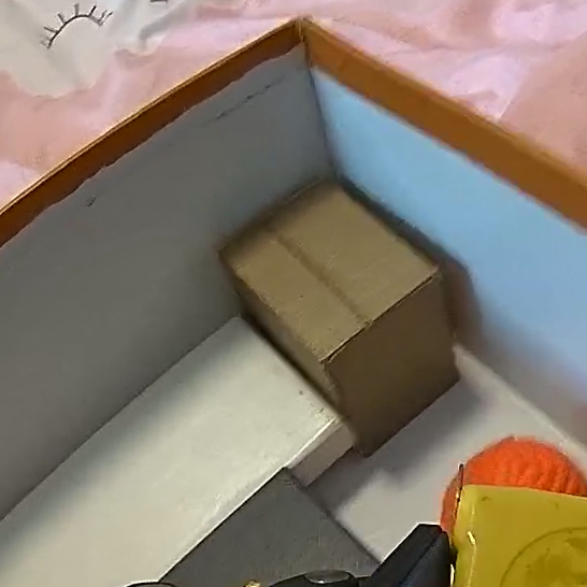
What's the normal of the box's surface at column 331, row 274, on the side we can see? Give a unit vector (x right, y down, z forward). x=-0.27, y=-0.59, z=-0.76
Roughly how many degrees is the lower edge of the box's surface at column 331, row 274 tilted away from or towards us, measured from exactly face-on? towards by 38°
